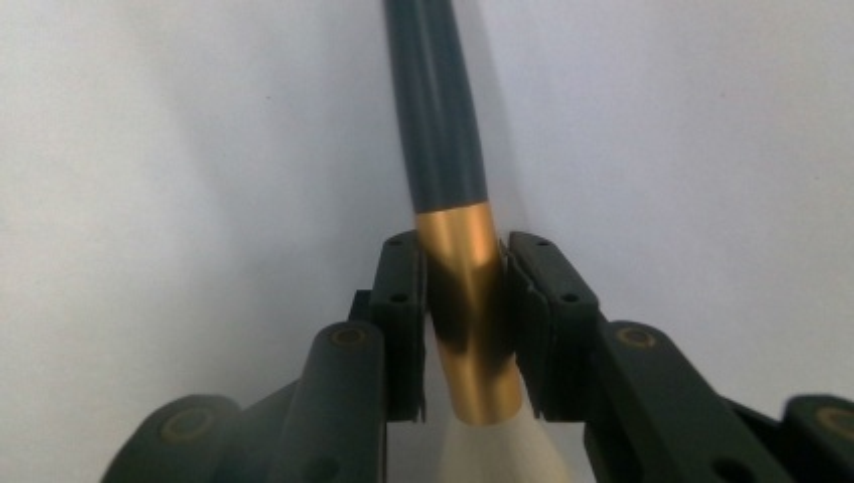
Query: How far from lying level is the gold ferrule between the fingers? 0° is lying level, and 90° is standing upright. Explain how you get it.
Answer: Ends: lower (x=487, y=423); upper (x=455, y=208)
Axis, upper to lower (right, down, forward): x=0.16, y=0.98, z=0.14
Up: x=-0.02, y=0.18, z=-0.98
Result: 2°.
